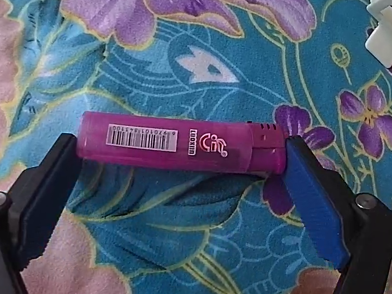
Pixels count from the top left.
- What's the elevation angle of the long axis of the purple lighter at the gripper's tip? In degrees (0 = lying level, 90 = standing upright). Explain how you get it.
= Ends: right [287, 151]; left [77, 133]
Axis, left to right (right, down, forward): [0.99, 0.08, 0.11]
Up: [0.10, -0.19, -0.98]
Result: 2 deg.
